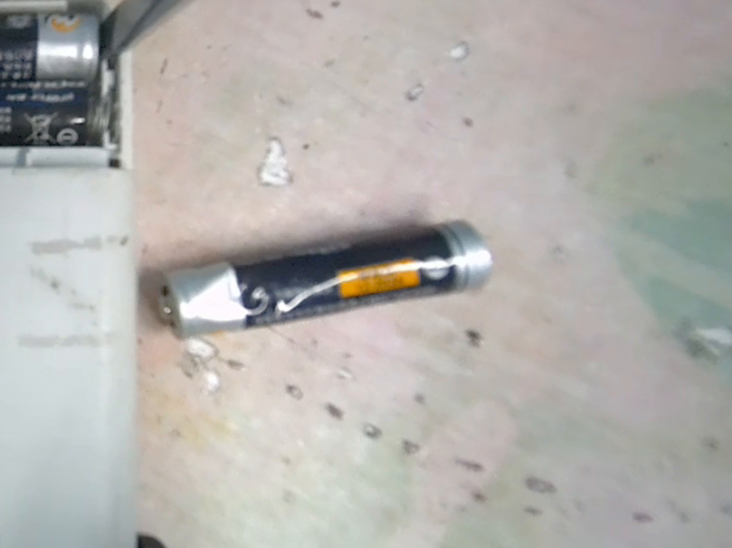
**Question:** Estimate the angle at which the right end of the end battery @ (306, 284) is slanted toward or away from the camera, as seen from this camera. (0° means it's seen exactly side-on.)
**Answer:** 21 deg away from the camera

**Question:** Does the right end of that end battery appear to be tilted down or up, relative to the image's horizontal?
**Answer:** up

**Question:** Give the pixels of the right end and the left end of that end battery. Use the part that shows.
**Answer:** (489, 249) and (161, 313)

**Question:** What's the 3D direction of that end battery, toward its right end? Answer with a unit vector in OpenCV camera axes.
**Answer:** [0.88, -0.22, 0.41]

